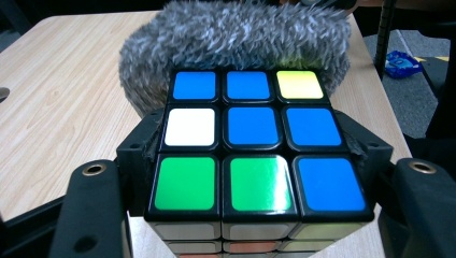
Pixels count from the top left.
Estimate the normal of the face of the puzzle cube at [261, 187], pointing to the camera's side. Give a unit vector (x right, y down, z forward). (0.00, -0.58, -0.82)
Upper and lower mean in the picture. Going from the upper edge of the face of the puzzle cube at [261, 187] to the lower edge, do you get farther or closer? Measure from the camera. Closer
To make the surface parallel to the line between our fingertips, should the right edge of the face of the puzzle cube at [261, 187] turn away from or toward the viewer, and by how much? 0°
